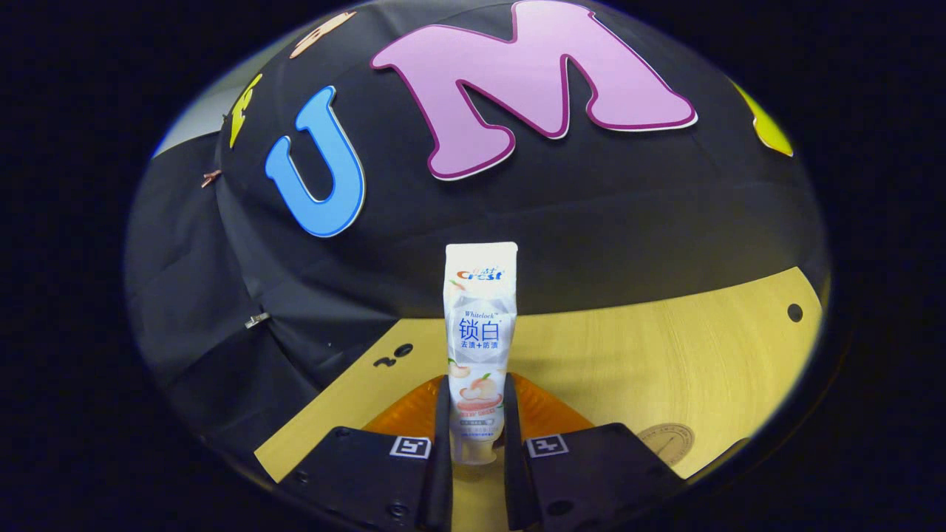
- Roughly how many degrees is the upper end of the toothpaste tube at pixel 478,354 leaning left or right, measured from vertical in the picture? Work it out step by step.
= Ends: upper 479,242; lower 477,464
Result: 0°
